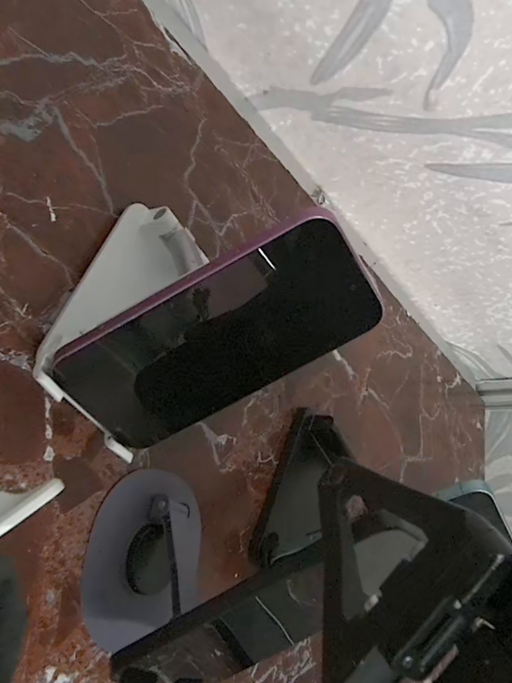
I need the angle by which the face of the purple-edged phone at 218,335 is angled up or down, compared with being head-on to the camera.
down by 42°
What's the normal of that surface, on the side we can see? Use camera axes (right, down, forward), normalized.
[0.10, 0.68, -0.73]
